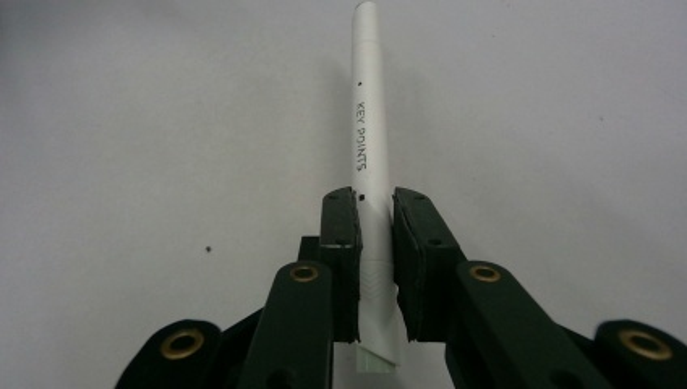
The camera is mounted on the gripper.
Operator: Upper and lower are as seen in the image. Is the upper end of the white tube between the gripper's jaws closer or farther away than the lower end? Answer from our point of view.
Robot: farther away
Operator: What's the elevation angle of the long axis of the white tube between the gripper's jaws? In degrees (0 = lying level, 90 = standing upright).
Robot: 6 degrees
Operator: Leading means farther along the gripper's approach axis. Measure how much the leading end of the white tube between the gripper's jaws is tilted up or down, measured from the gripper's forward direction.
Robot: up by 46 degrees
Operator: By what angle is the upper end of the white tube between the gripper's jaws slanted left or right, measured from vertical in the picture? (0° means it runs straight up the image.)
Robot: left by 3 degrees
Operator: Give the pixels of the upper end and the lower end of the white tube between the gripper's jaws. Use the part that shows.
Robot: [364, 2] and [381, 371]
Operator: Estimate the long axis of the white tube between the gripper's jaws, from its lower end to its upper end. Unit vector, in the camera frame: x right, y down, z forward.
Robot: [0.00, -0.89, 0.45]
